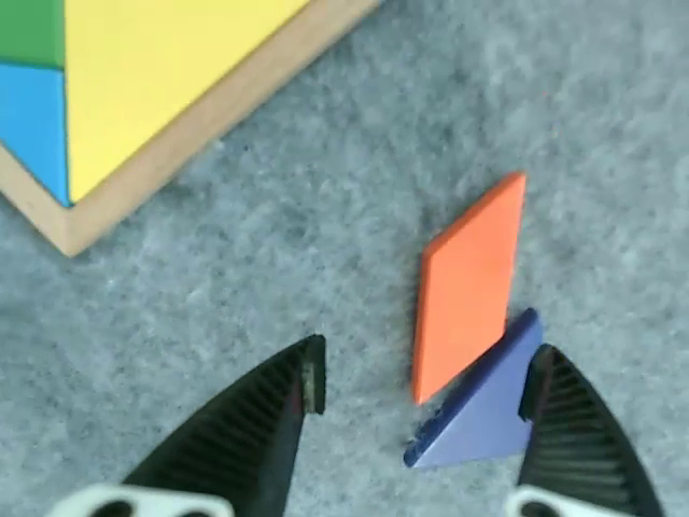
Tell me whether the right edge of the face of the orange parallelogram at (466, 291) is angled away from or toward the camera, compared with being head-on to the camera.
Away
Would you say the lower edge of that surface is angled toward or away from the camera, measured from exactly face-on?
Away
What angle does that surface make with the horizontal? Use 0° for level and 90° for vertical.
3 degrees
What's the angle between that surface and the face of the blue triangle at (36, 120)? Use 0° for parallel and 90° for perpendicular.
6 degrees
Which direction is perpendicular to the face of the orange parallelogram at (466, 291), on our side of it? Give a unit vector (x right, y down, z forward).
[0.09, 0.26, -0.96]
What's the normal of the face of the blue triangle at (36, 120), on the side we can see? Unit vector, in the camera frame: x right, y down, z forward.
[0.02, 0.32, -0.95]
